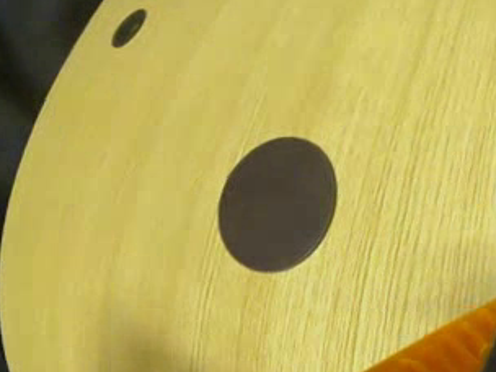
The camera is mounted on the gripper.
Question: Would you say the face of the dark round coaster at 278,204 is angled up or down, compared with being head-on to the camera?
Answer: up

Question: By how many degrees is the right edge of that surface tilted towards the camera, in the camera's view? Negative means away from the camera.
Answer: 39

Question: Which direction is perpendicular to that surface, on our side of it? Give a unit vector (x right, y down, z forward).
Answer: x=-0.63, y=-0.36, z=-0.69

